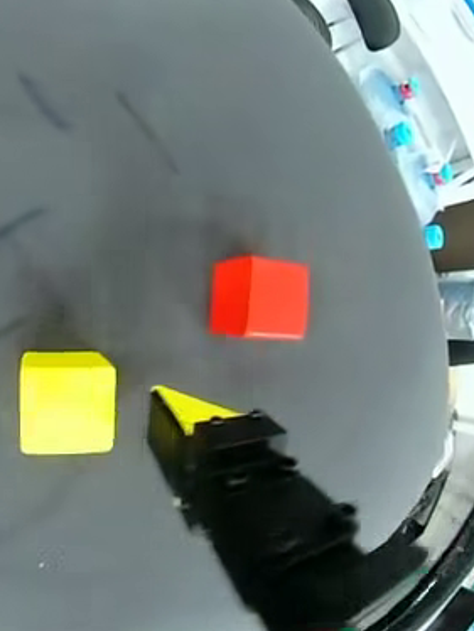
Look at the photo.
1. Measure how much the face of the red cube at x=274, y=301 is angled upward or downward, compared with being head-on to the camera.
Down by 1 deg.
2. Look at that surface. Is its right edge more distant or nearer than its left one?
More distant.
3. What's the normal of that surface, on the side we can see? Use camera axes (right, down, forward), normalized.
(0.53, 0.05, -0.85)
